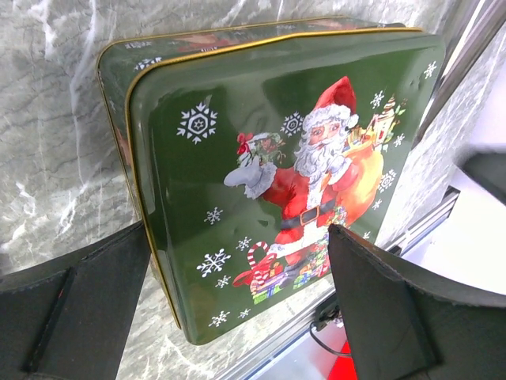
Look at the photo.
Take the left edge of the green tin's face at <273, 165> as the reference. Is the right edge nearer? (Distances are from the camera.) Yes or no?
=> no
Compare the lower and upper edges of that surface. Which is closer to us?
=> upper
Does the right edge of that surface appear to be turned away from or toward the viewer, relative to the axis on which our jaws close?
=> away
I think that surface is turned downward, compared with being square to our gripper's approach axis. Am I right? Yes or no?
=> no
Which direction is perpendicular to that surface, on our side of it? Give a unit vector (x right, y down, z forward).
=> [0.55, 0.51, -0.66]
